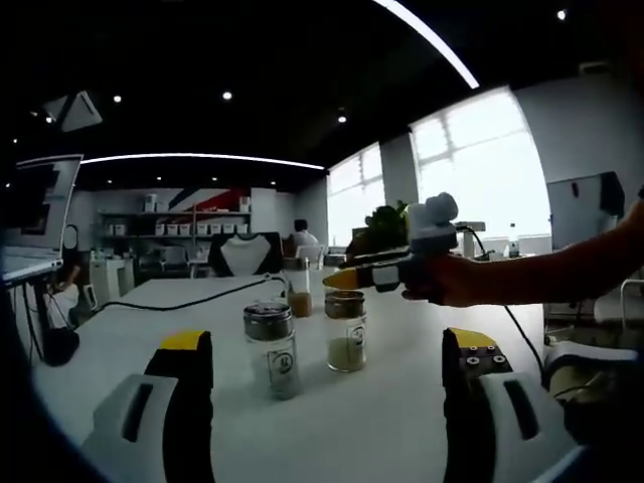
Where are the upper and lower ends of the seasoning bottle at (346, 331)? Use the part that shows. (344, 291) and (347, 371)
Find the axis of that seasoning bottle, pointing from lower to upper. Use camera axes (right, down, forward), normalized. [-0.04, -0.99, 0.13]
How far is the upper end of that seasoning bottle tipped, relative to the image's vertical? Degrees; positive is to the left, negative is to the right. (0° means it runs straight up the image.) 2
